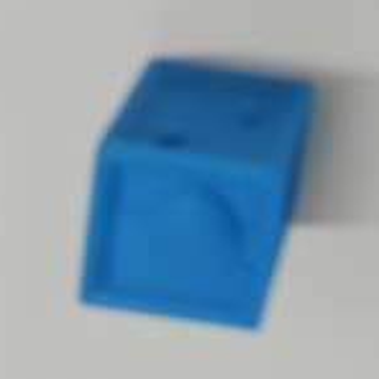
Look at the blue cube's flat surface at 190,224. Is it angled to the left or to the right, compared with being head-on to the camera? Left
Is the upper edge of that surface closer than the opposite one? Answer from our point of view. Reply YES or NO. YES
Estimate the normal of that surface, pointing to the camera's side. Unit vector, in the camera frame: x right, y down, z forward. x=-0.21, y=0.65, z=-0.73
